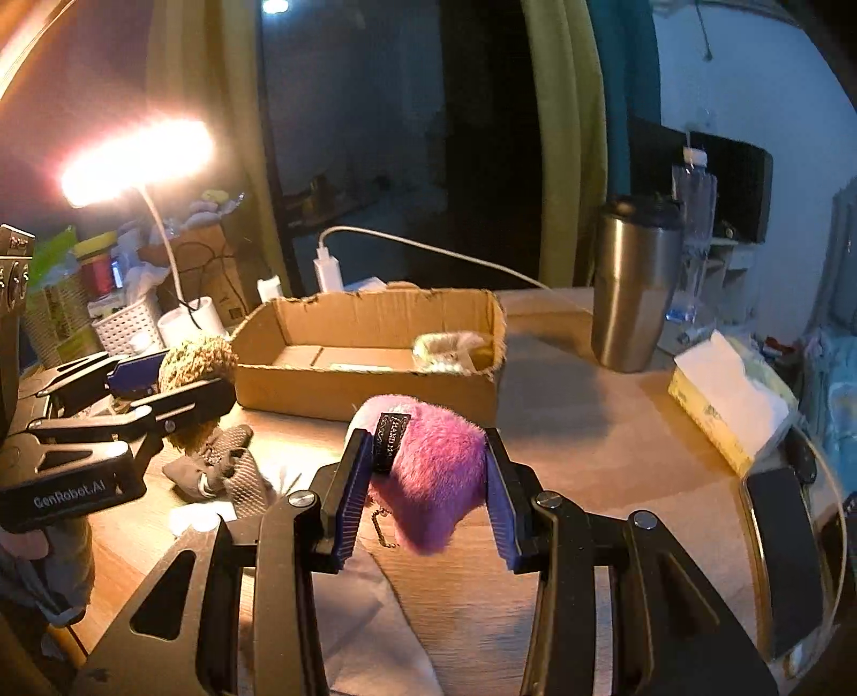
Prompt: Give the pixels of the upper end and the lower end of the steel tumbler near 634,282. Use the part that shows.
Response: 644,192 and 614,371

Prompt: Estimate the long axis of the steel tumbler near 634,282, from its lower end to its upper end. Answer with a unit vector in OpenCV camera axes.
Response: x=-0.13, y=-0.79, z=-0.59

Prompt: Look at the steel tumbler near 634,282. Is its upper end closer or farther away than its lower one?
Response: closer

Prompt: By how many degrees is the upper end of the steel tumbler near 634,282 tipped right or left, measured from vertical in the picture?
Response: right by 10°

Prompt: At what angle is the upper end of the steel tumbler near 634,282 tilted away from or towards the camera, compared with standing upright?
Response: towards by 3°

